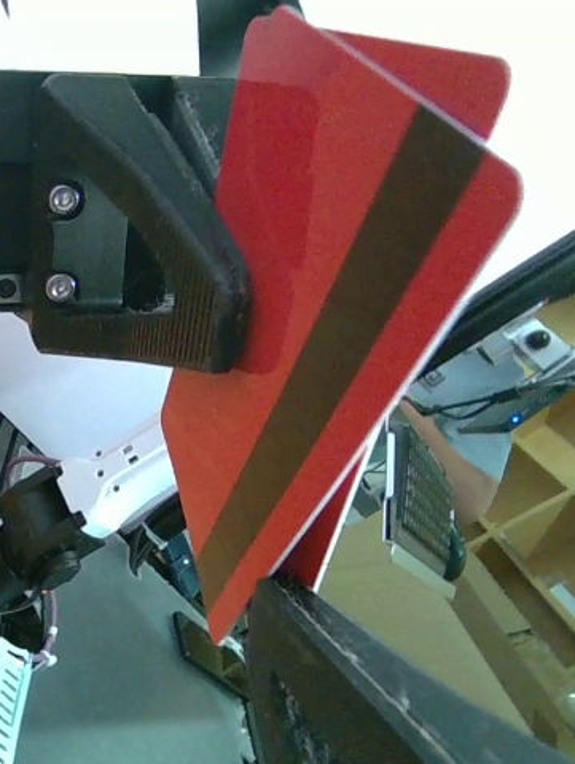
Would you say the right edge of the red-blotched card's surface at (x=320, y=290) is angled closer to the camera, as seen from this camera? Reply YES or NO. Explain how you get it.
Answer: Normal (right, down, forward): [-0.88, 0.03, -0.47]
Result: YES
